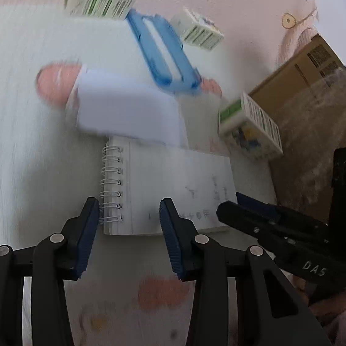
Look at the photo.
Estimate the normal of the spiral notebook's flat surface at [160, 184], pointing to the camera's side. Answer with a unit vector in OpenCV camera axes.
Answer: [0.55, -0.29, -0.79]
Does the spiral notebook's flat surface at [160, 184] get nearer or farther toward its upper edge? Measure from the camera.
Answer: Farther.
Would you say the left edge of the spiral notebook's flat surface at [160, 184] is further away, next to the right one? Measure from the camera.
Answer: No.
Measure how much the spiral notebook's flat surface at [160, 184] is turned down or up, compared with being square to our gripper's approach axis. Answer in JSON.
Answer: {"direction": "up", "degrees": 39}
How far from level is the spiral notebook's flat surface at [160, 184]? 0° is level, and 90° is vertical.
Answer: 2 degrees.
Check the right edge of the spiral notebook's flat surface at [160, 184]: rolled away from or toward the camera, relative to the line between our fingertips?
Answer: Away.
